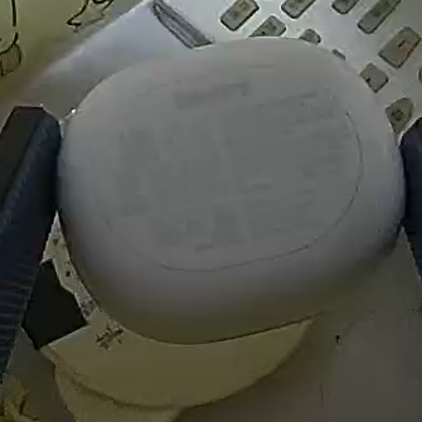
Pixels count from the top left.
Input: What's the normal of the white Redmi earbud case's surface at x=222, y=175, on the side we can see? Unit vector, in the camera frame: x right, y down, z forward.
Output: [-0.01, -0.28, -0.96]
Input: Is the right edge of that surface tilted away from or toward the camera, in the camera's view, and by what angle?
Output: 0 deg
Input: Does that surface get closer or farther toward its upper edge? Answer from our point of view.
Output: farther
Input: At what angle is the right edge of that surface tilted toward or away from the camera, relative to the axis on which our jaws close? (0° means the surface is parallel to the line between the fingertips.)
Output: toward the camera by 1 deg
